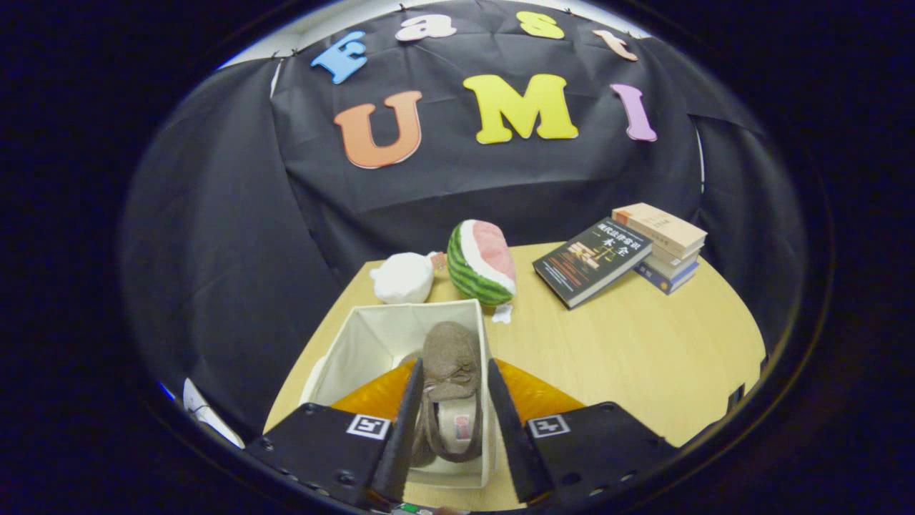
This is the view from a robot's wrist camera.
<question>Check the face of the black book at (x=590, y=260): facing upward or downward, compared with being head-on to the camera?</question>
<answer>Up</answer>
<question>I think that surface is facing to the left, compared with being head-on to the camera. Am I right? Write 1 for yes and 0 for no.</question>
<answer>1</answer>
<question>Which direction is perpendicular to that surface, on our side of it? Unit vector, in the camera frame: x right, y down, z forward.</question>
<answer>x=-0.50, y=-0.70, z=-0.52</answer>
